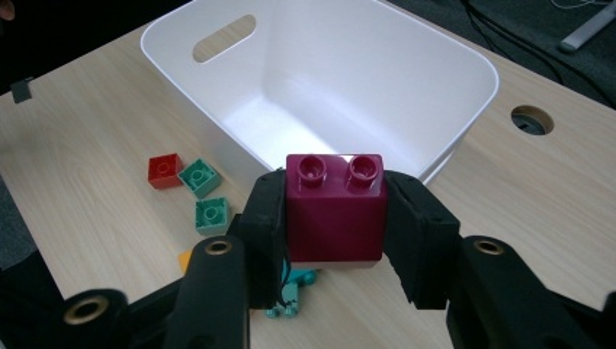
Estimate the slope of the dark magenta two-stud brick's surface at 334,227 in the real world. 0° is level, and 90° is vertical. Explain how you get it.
Normal (right, down, forward): (-0.02, 0.32, -0.95)
Up: (-0.03, -0.52, -0.85)
Result: 50 deg
